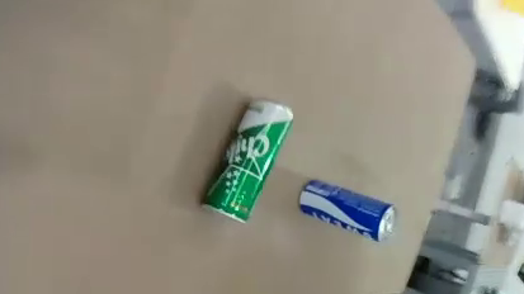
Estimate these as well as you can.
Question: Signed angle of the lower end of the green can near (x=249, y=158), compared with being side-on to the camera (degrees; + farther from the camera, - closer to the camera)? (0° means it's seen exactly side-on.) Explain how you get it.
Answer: Ends: lower (x=223, y=215); upper (x=276, y=101)
Axis, upper to lower (right, down, forward): x=-0.41, y=0.90, z=-0.16
Result: -8

